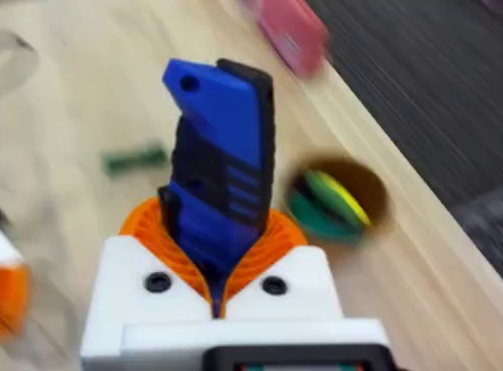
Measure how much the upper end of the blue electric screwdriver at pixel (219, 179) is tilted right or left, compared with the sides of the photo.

4 deg right.

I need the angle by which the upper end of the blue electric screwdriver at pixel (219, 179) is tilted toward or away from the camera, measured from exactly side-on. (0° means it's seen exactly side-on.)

25 deg toward the camera.

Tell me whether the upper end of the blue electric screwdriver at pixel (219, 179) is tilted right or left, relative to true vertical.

Left.

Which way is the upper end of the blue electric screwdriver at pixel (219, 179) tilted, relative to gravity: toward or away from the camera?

Away from the camera.

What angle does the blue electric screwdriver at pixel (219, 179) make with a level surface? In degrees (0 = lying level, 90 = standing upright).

54 deg.

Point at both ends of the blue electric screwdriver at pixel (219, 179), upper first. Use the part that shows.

(228, 60) and (210, 298)

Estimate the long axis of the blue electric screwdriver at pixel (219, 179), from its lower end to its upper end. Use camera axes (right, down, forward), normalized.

x=0.10, y=-0.91, z=-0.39

